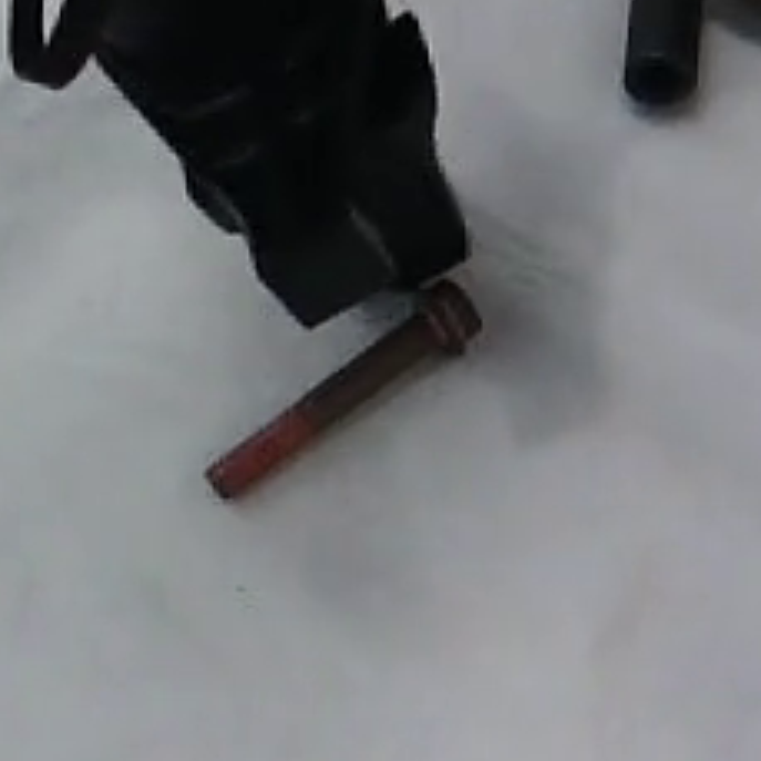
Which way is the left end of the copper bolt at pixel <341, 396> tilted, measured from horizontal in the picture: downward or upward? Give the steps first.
Ends: left <213, 489>; right <472, 302>
Result: Down.
